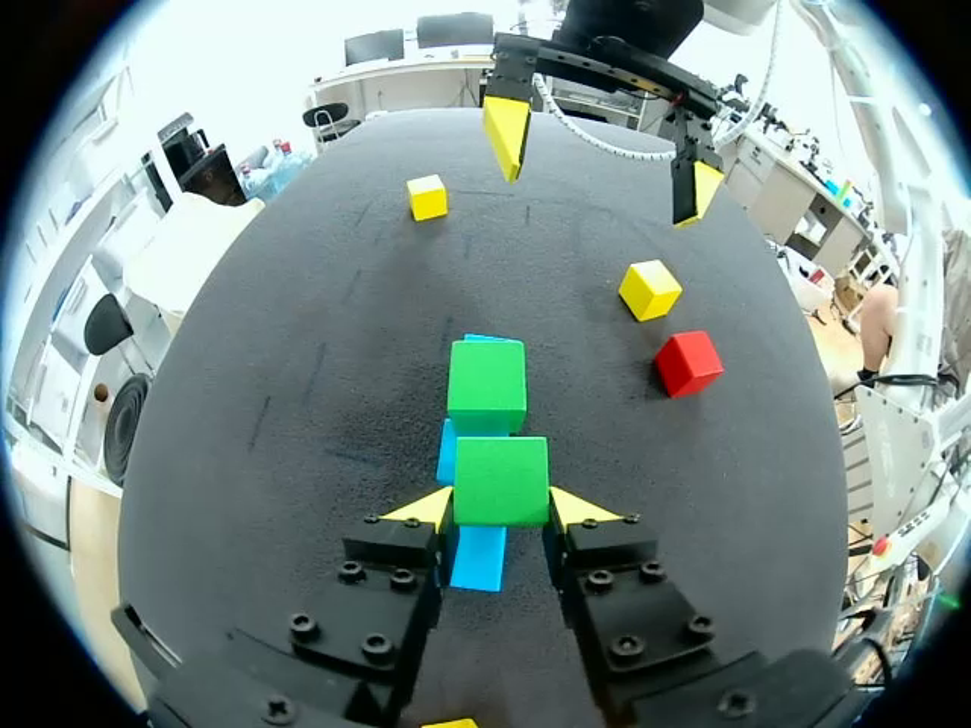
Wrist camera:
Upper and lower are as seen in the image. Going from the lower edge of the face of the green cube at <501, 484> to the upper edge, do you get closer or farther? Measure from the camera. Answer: Farther.
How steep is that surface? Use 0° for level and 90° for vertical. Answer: 2°.
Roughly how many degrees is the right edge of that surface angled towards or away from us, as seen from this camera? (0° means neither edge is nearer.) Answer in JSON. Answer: {"direction": "none", "degrees": 0}
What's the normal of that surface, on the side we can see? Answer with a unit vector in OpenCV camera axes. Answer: x=-0.05, y=-0.50, z=-0.86
